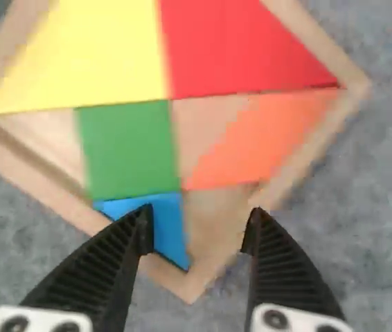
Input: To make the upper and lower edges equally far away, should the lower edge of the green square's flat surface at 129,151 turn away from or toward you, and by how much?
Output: turn it toward me by 9 degrees
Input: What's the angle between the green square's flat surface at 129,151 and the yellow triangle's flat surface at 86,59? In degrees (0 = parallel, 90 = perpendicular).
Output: 2 degrees
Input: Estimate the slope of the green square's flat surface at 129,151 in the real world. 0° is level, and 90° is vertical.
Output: 4 degrees
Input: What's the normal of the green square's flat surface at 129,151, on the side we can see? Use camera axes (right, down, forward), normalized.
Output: (0.15, 0.20, -0.97)
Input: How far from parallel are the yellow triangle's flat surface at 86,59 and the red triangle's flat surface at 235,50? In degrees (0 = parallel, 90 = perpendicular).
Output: 2 degrees
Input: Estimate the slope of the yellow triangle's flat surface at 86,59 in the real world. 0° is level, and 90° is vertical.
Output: 2 degrees
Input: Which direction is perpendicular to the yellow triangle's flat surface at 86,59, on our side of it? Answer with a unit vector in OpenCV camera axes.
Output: (0.16, 0.16, -0.97)
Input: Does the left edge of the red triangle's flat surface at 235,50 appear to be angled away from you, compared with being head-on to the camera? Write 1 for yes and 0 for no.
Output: 0
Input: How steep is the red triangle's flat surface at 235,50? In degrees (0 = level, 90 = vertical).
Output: 0 degrees
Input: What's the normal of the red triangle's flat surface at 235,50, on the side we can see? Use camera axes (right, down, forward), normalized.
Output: (0.19, 0.16, -0.97)
